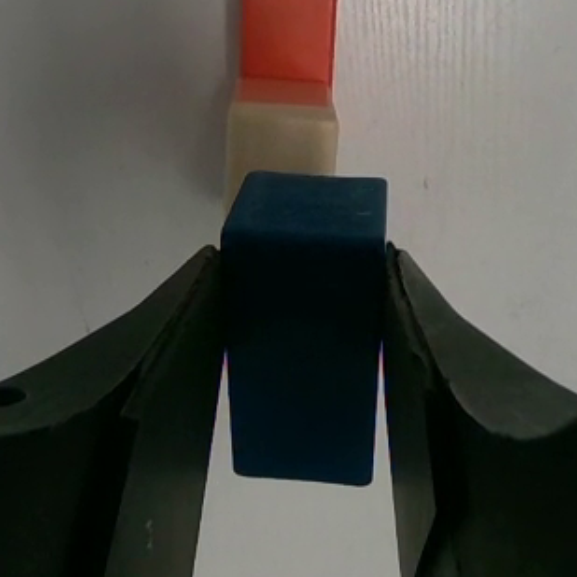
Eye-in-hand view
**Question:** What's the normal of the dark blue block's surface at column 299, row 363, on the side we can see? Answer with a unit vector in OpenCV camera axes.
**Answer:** (-0.11, 0.51, -0.85)

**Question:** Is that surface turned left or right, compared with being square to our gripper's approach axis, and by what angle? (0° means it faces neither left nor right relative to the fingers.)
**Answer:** 3 degrees left

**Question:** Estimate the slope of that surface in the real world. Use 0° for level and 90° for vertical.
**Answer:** 9 degrees

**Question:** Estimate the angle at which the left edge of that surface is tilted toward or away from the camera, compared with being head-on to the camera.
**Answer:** 7 degrees away from the camera

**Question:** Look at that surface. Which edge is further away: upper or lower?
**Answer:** The lower edge

